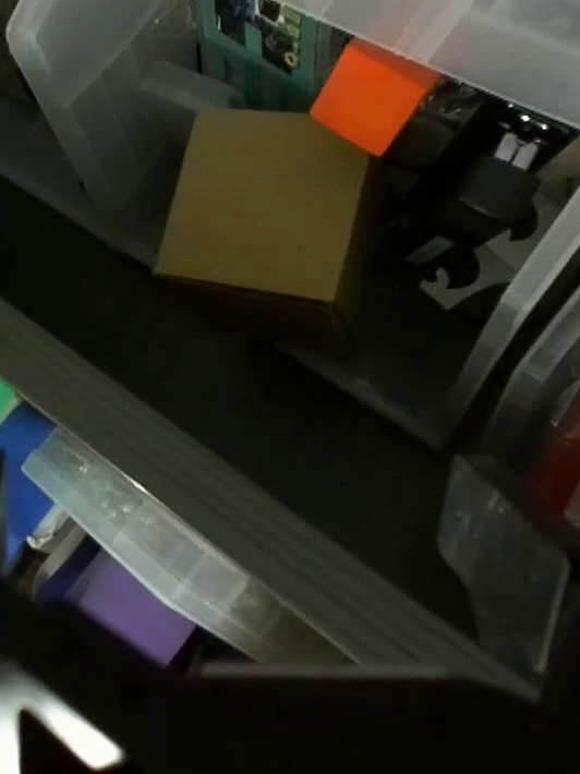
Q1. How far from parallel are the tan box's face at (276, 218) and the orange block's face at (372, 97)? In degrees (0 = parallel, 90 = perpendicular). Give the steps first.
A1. Normal (right, down, forward): [-0.13, -0.20, -0.97]
Other normal: [-0.41, 0.57, -0.71]
Result: 51°

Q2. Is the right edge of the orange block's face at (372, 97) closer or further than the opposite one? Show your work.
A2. Normal (right, down, forward): [-0.41, 0.57, -0.71]
Result: Closer

